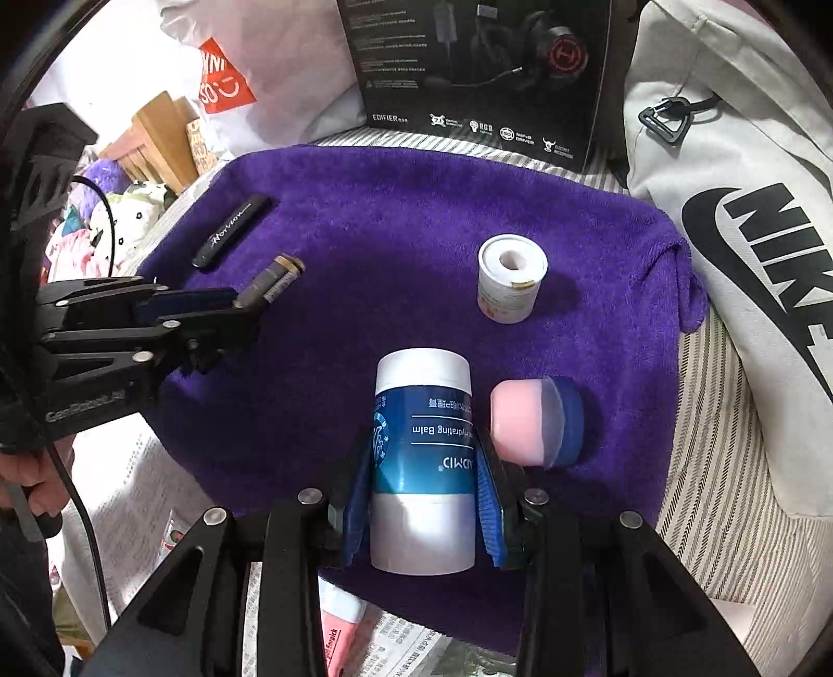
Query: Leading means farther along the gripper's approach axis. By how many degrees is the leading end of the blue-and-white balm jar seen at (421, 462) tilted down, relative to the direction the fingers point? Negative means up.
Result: -54
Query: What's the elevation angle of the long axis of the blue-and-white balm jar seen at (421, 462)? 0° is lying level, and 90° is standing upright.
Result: 4°.
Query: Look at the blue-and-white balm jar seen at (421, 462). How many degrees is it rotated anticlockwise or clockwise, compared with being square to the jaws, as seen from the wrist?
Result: 0°.
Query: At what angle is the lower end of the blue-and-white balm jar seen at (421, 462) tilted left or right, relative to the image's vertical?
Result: 1° left.
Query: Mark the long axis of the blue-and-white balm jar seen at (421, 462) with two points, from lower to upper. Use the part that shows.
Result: (420, 575) and (422, 348)
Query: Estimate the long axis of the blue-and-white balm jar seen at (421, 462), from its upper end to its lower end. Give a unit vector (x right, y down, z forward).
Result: x=-0.02, y=0.91, z=-0.41
